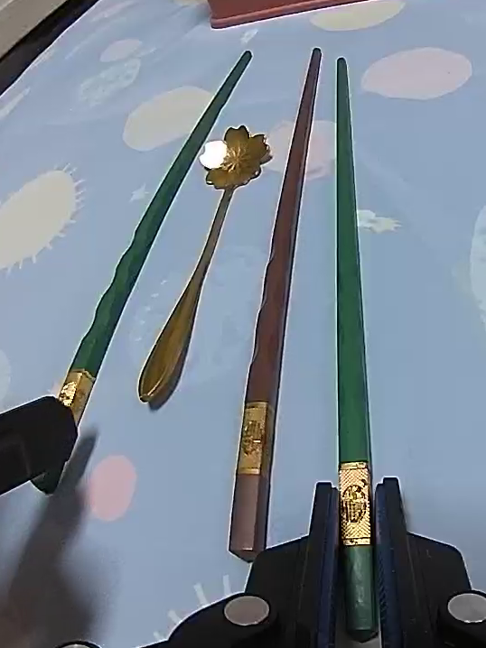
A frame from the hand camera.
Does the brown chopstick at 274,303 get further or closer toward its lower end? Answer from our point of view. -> closer
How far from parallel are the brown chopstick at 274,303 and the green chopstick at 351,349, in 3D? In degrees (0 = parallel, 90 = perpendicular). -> 3 degrees
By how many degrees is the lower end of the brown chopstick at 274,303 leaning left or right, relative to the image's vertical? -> left by 8 degrees
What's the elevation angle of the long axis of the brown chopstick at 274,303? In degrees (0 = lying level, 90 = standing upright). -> 1 degree
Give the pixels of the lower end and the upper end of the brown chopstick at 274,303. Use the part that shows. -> 244,559 and 317,50
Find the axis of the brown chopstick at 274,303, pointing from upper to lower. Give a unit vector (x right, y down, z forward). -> (-0.14, 0.80, -0.58)
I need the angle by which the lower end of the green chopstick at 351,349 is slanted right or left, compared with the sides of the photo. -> right by 2 degrees
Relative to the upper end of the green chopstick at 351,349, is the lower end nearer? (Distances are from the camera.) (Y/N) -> Y
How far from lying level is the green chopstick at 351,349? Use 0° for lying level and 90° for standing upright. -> 1 degree
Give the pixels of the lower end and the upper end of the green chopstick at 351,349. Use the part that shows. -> 361,641 and 341,58
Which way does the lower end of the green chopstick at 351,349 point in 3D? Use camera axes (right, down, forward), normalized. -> (-0.08, 0.79, -0.61)
